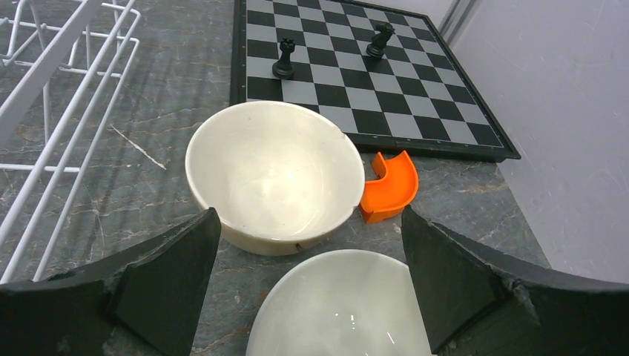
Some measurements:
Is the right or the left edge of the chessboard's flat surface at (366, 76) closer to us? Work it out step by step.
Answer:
Normal (right, down, forward): [0.24, -0.60, -0.76]
Result: The left edge
